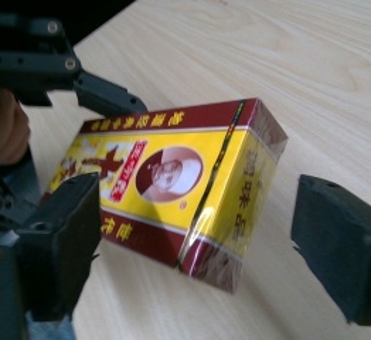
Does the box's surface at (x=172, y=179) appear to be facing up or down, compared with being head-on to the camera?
Up
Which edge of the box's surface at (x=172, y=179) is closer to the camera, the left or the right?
The right edge
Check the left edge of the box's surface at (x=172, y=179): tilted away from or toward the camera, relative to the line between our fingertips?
Away
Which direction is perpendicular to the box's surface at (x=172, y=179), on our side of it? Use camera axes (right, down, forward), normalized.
(-0.58, -0.43, -0.69)
